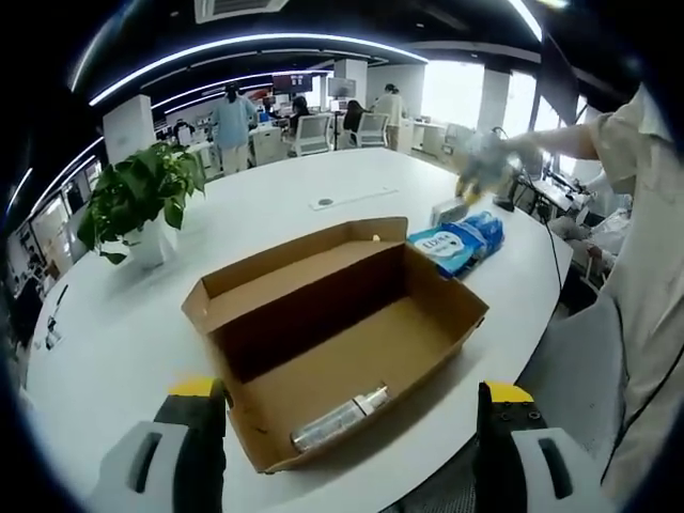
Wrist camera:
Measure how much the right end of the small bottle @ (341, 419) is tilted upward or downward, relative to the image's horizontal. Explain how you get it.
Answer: Ends: right (388, 389); left (293, 444)
Result: Up by 30 degrees.
